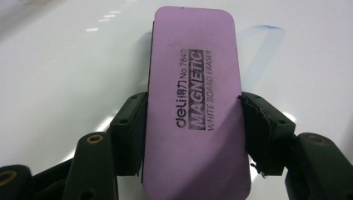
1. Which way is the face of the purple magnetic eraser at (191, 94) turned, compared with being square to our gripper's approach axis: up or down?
up
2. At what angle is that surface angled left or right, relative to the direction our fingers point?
right by 4 deg
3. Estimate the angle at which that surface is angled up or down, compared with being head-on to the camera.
up by 20 deg
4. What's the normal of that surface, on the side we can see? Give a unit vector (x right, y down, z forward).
(0.05, -0.31, -0.95)
